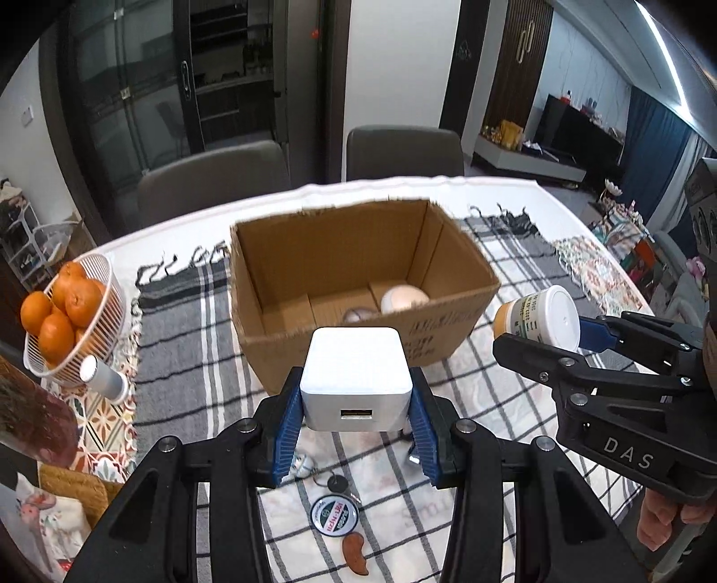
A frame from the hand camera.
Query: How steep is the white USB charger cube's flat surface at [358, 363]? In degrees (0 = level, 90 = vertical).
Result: 22 deg
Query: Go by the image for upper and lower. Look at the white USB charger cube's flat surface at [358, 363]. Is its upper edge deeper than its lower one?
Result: Yes
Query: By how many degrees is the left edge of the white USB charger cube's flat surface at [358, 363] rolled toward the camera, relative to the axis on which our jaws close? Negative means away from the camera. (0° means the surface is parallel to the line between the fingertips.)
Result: 1
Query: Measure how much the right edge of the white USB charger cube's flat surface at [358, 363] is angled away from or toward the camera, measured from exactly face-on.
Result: Away from the camera by 2 deg
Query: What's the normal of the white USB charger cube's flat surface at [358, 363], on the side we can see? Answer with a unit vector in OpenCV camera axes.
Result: x=0.03, y=-0.88, z=-0.47
